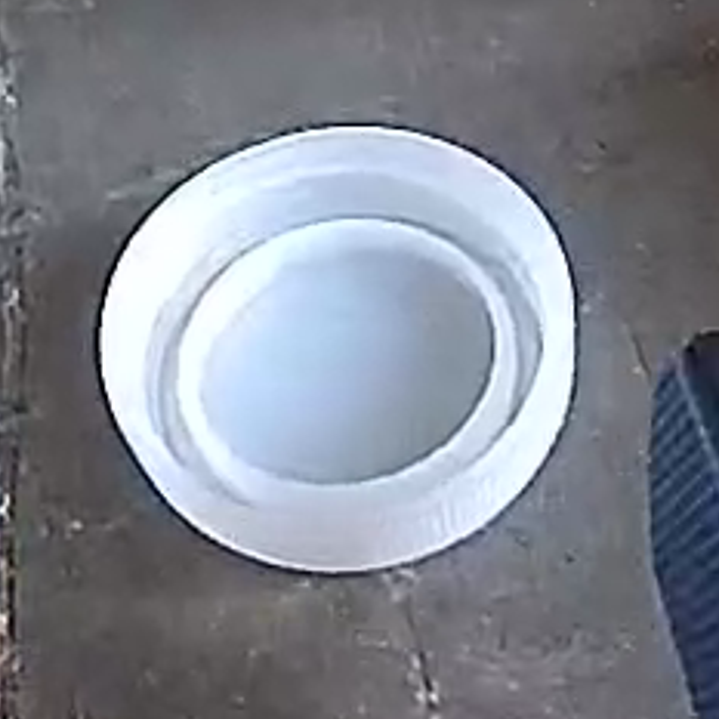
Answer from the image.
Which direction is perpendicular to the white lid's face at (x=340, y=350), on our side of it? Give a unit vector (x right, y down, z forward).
(-0.11, -0.47, -0.88)
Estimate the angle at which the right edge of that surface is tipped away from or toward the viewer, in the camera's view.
Toward by 7 degrees
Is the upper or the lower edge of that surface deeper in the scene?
Upper
